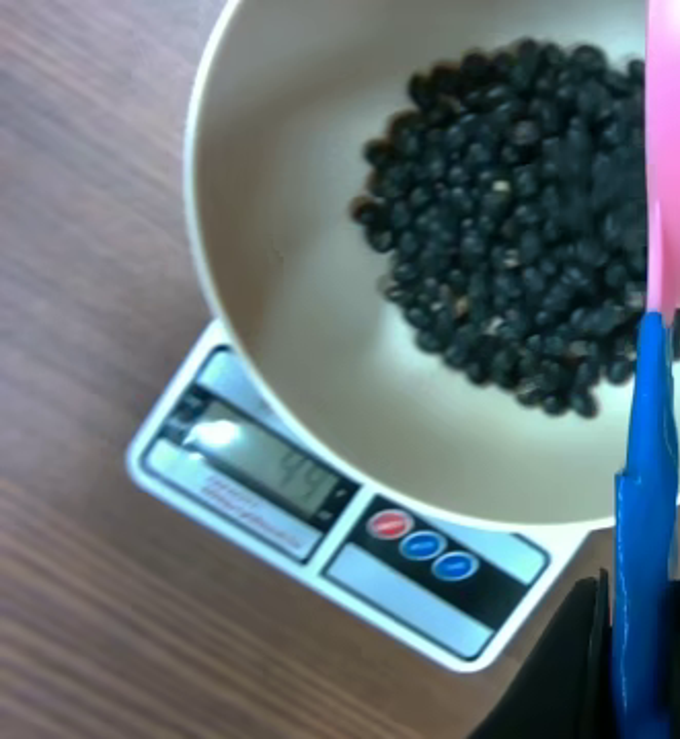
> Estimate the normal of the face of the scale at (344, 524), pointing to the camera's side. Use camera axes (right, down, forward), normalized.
[-0.33, 0.17, -0.93]
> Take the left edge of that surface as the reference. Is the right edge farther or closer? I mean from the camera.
closer
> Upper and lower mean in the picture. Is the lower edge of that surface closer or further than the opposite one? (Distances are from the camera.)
further
